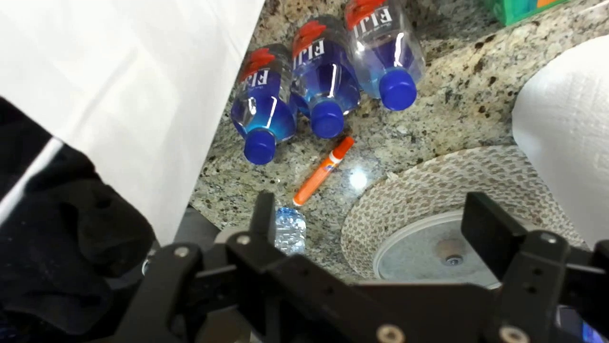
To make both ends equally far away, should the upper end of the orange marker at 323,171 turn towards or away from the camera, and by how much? Turn it 38° away from the camera
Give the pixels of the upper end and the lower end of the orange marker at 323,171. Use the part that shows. 351,137 and 295,205
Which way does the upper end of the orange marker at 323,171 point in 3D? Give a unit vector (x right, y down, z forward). (0.48, -0.61, -0.64)
